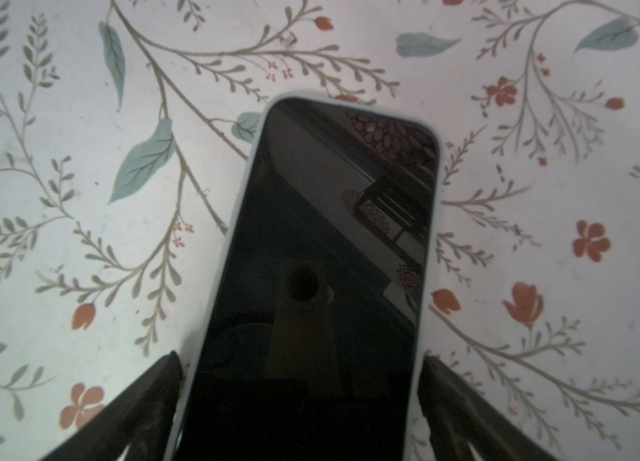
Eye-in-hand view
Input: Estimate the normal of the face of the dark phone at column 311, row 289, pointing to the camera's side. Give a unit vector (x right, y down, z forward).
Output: [0.10, -0.13, -0.99]
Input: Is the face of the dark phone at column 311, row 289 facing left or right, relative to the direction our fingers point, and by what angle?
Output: 1 deg right.
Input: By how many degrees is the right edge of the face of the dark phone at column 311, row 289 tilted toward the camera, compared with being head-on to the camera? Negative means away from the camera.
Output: -4
